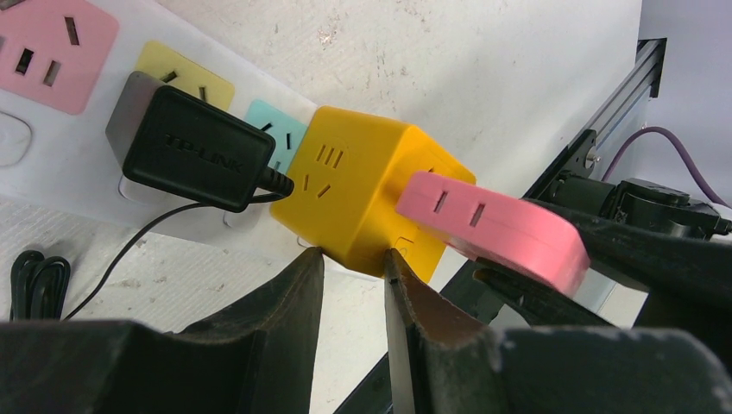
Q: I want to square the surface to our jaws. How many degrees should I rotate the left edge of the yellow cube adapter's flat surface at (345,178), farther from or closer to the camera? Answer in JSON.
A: {"turn": "closer", "degrees": 35}
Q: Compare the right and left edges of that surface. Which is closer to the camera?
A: Right
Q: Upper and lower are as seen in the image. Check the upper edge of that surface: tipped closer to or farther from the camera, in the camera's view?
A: Farther
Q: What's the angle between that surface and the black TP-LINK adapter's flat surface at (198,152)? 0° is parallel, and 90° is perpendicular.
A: 79 degrees
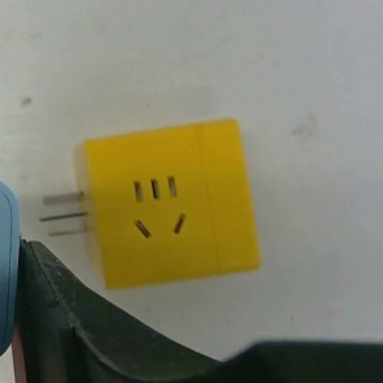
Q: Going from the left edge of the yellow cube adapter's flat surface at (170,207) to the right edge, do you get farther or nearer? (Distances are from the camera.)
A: Farther
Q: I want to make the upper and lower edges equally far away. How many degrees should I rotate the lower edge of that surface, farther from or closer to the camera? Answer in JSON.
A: {"turn": "closer", "degrees": 3}
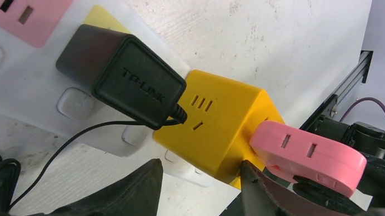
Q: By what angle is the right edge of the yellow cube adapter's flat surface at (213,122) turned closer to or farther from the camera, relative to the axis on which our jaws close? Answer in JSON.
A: {"direction": "closer", "degrees": 27}
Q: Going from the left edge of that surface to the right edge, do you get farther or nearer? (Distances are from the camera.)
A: Nearer
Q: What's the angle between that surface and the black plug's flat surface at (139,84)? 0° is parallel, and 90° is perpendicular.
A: 79 degrees
